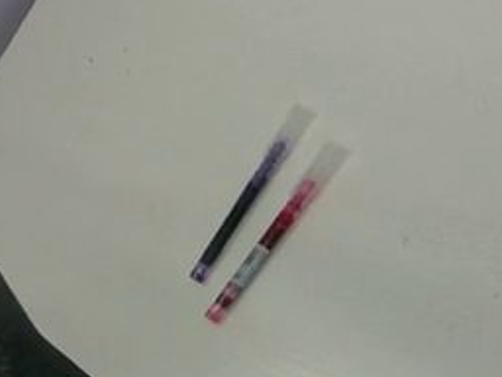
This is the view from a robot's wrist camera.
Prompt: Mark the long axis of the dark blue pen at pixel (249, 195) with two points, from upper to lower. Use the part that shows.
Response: (306, 107) and (193, 280)

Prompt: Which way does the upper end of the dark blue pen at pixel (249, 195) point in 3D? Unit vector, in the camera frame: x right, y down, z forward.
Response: [0.51, -0.83, 0.23]

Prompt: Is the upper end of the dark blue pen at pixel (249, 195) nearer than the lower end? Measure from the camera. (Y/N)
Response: N

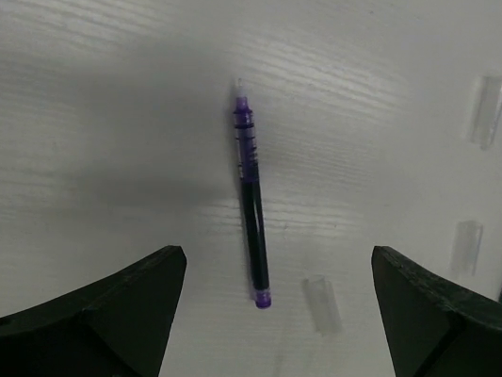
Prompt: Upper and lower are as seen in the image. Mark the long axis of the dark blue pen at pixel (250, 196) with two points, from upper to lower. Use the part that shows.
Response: (239, 79) and (261, 309)

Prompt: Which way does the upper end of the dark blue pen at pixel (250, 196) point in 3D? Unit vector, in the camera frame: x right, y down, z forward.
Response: [-0.09, -0.95, -0.30]

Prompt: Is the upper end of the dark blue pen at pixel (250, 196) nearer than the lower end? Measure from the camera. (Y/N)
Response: Y

